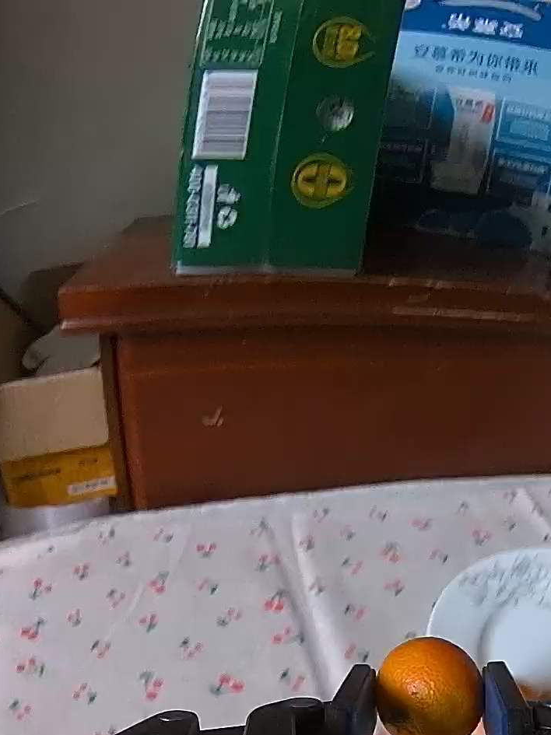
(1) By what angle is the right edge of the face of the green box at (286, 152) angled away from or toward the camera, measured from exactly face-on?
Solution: Away from the camera by 1°.
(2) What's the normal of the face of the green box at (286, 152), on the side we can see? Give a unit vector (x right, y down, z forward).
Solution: x=0.02, y=0.35, z=-0.94
